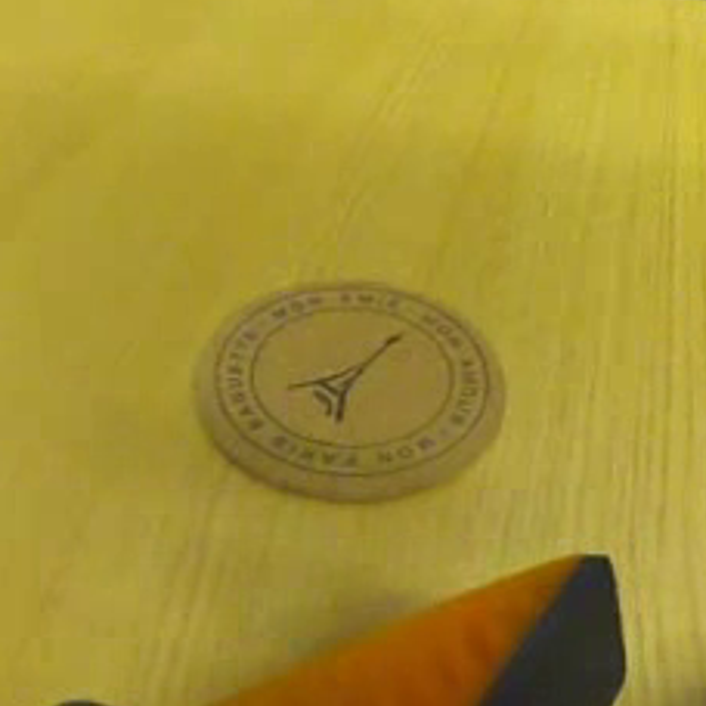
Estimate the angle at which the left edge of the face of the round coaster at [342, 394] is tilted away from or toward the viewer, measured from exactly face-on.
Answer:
4° away
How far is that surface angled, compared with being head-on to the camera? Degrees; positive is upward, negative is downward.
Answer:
40
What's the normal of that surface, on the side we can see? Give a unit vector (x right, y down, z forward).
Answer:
x=-0.04, y=-0.68, z=-0.73
